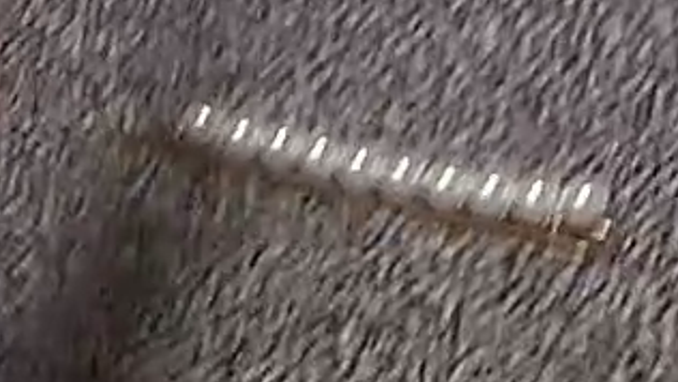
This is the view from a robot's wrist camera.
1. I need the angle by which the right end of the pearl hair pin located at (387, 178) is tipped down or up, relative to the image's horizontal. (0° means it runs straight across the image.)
13 deg down
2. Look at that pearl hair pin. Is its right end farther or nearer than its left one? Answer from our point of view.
nearer
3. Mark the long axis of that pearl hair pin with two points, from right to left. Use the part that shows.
(612, 219) and (166, 119)
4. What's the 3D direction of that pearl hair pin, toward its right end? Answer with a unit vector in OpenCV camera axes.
x=0.90, y=0.25, z=-0.37
